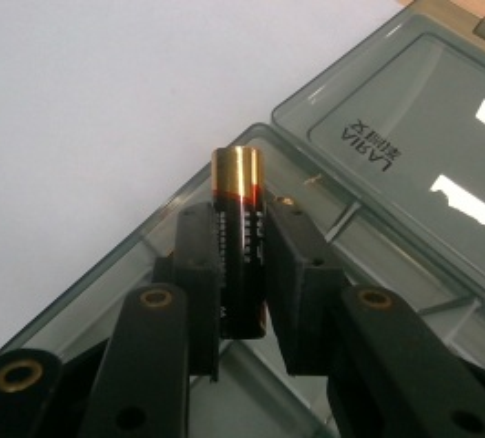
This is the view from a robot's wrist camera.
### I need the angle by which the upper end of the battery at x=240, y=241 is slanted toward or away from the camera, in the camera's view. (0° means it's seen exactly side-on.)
5 degrees away from the camera.

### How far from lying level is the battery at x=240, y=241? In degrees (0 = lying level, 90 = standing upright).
13 degrees.

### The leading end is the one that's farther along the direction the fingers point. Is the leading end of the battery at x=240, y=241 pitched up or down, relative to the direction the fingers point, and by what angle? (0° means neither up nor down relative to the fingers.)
64 degrees up.

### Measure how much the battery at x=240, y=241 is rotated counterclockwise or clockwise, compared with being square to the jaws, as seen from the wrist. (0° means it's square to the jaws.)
3 degrees counterclockwise.

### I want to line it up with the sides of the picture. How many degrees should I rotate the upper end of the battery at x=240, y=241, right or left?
Turn it 3 degrees right.

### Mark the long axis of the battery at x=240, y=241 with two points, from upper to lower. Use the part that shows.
x=235, y=146 and x=245, y=338

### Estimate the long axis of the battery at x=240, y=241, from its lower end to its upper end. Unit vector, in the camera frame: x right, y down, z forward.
[-0.05, -0.99, 0.13]

